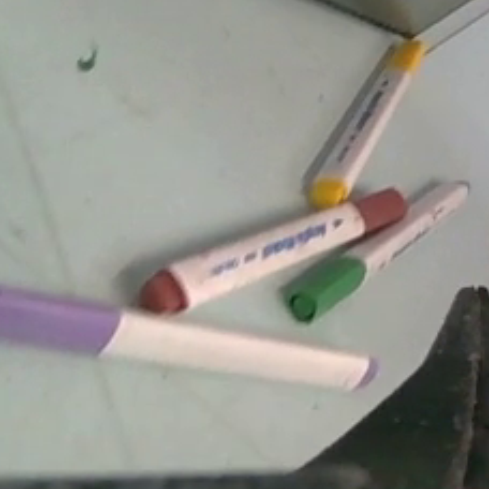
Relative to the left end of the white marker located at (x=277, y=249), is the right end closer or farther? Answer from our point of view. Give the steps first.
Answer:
Ends: right (x=404, y=201); left (x=138, y=301)
Axis, left to right (right, down, forward): x=0.64, y=-0.23, z=0.73
Result: Farther.
